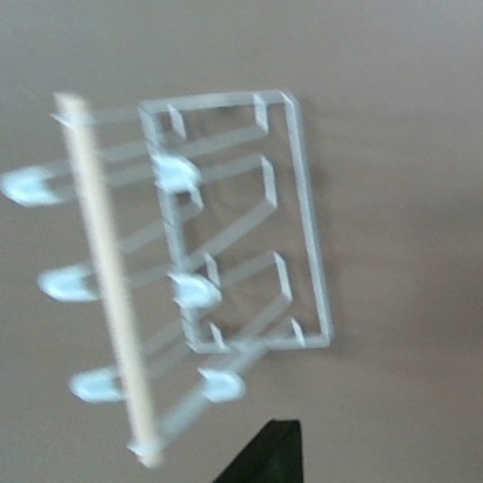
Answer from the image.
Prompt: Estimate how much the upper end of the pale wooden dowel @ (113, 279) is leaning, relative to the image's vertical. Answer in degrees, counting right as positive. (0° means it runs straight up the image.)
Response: -13

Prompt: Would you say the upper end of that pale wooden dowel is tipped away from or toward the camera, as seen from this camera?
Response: toward

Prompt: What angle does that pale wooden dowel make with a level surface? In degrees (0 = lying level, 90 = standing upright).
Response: 1 degree

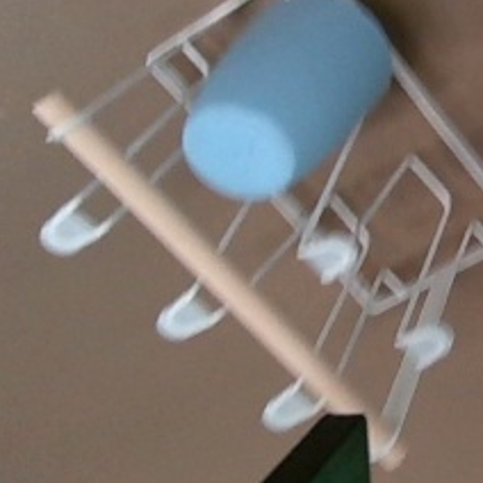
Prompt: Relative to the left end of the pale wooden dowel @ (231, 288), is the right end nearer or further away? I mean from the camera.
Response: further away

